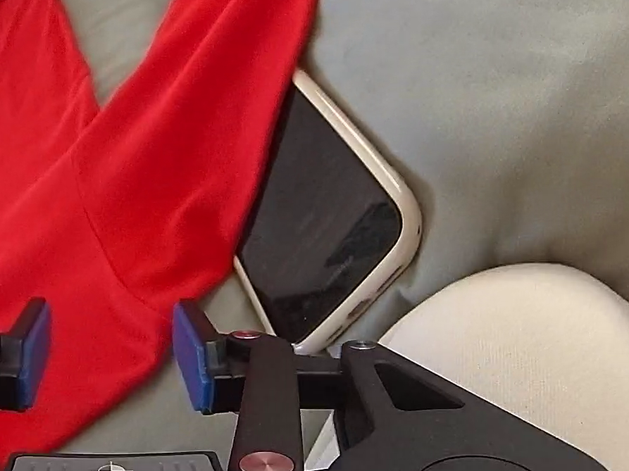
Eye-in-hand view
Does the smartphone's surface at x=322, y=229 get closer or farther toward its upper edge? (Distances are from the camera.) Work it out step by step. Normal (right, down, forward): [-0.63, -0.14, -0.76]
Result: farther
